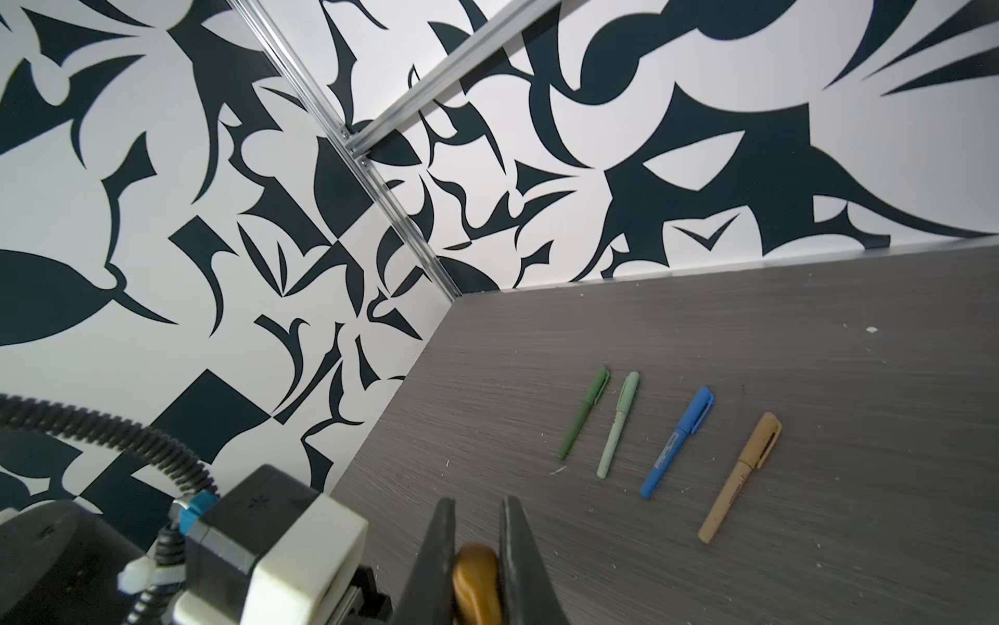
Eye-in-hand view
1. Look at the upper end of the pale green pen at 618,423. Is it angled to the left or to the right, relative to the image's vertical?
to the right
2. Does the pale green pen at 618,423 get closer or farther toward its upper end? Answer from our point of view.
farther
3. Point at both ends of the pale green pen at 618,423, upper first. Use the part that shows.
635,371 and 600,478
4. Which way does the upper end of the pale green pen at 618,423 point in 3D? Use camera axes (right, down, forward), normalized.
(0.46, -0.75, 0.48)
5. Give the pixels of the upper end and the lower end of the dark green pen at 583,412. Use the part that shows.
607,366 and 559,459
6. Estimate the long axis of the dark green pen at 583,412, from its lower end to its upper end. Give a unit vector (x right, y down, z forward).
(0.55, -0.75, 0.38)
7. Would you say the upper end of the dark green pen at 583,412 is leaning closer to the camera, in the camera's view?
no
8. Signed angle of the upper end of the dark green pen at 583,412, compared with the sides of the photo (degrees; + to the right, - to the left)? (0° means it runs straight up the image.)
28
